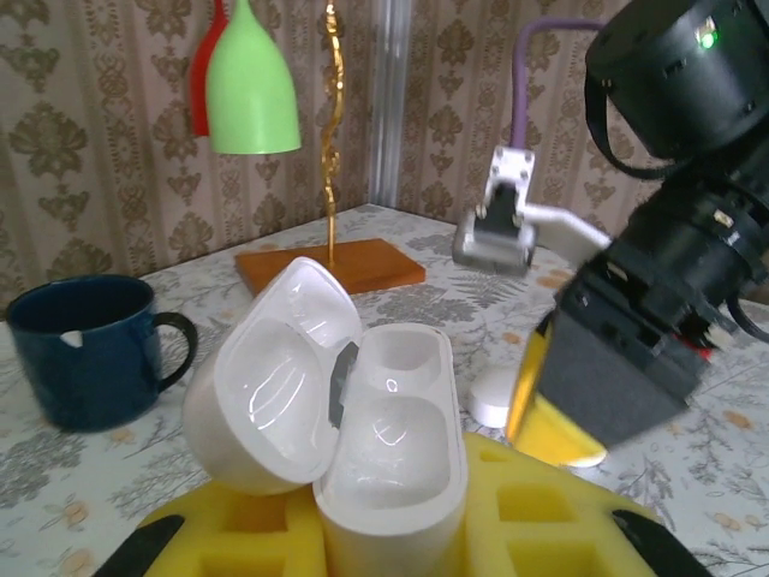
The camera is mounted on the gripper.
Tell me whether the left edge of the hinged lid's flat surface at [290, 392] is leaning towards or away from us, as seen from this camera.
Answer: Towards us
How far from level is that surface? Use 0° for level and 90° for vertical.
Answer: 47°
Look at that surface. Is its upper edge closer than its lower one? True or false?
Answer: False
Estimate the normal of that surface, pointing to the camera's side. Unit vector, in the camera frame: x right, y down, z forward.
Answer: x=0.77, y=-0.55, z=-0.31
